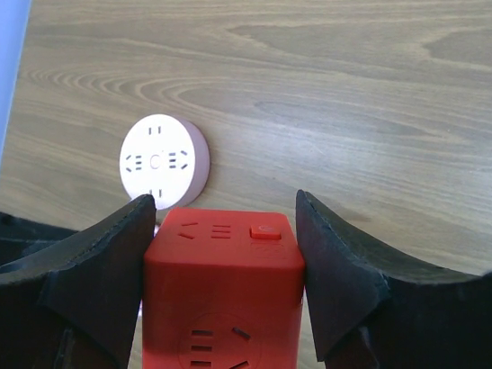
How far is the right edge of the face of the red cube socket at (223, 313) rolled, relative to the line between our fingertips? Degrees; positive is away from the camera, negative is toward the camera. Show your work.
Normal (right, down, forward): (0.02, 0.17, -0.99)
Line between the fingertips: (1.00, -0.01, 0.01)
Result: 0
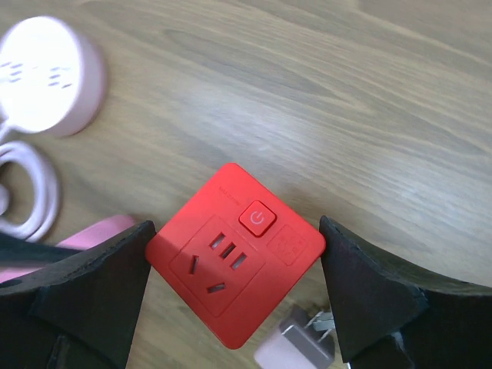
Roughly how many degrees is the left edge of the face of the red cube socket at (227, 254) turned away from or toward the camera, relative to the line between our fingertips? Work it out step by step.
Normal (right, down, forward): (-0.17, -0.35, -0.92)
Line between the fingertips: (1.00, -0.01, -0.01)
Result: Away by 9 degrees
